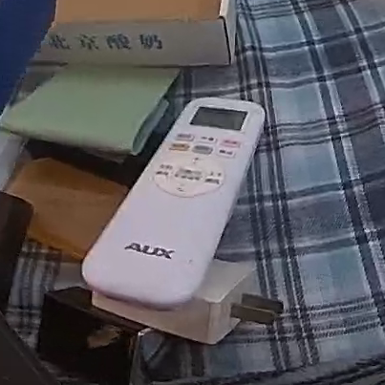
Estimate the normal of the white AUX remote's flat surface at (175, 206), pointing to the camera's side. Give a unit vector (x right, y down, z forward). (-0.06, -0.78, -0.63)
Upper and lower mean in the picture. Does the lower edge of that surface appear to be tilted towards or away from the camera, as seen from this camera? towards the camera
